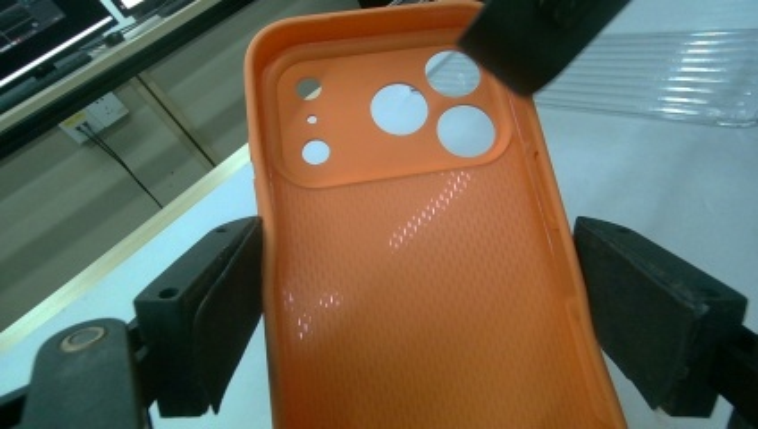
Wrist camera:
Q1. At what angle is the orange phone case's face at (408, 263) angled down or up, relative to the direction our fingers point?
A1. 33° up

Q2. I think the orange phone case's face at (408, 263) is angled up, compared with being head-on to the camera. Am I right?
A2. Yes

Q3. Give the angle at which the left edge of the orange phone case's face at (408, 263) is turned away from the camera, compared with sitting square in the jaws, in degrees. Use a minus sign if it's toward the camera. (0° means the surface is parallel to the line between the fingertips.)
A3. -1

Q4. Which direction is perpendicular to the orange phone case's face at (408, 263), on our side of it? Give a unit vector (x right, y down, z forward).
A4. (0.01, -0.26, -0.96)

